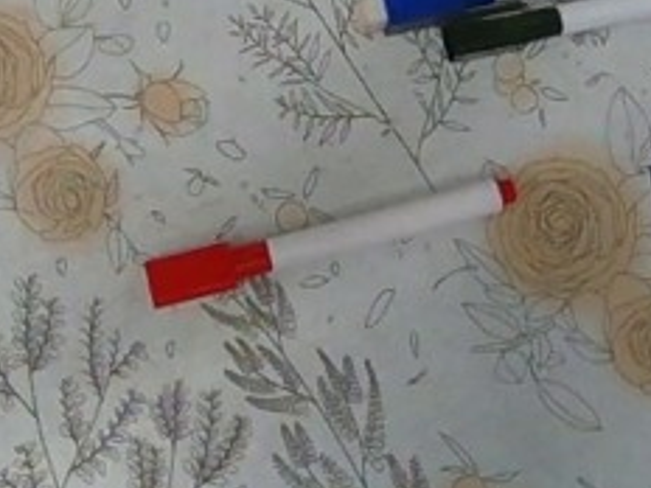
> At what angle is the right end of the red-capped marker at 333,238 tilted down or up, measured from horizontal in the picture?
15° up.
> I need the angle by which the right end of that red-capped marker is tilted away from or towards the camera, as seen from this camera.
7° away.
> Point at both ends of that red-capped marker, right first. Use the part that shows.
516,190 and 148,287
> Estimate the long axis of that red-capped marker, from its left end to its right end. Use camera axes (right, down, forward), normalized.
x=0.96, y=-0.25, z=0.10
